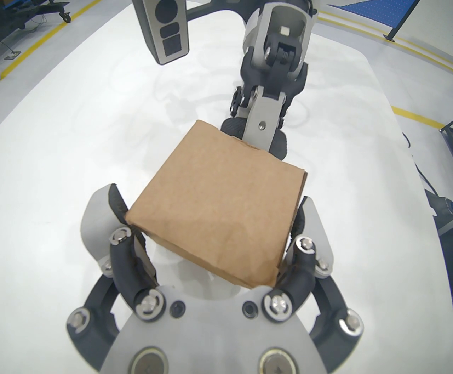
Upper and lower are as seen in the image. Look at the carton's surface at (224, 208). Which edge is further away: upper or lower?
the upper edge
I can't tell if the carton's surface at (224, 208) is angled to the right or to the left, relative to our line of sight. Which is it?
to the right
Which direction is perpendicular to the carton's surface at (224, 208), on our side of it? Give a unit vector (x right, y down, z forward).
x=0.21, y=-0.37, z=-0.90
